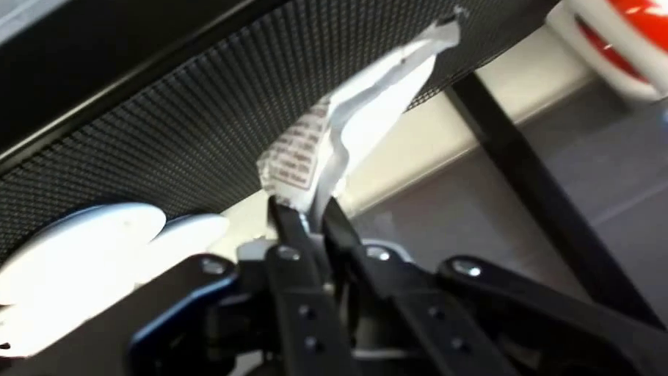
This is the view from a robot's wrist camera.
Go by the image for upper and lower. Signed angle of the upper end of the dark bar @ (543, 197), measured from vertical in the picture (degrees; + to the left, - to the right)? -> 36
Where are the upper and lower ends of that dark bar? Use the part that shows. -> (459, 81) and (644, 334)
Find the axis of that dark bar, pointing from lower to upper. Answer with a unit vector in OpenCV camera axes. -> x=-0.52, y=-0.85, z=0.09
